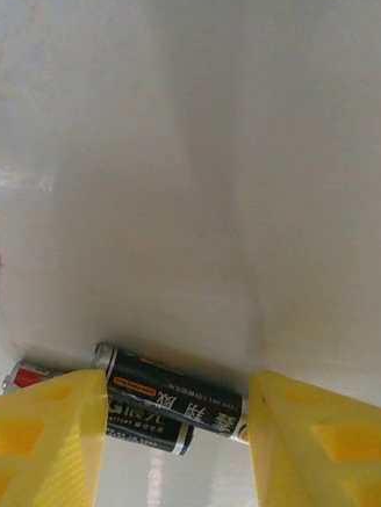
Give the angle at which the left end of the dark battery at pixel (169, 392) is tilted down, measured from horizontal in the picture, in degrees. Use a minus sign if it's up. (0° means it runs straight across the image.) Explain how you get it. Ends: left (90, 360); right (252, 426)
Result: -22
